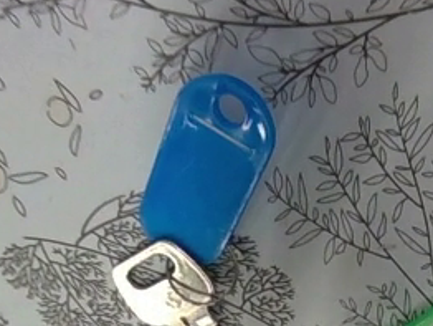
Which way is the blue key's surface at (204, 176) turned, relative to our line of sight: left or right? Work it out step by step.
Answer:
Normal (right, down, forward): [-0.37, 0.32, -0.87]
Result: Left.
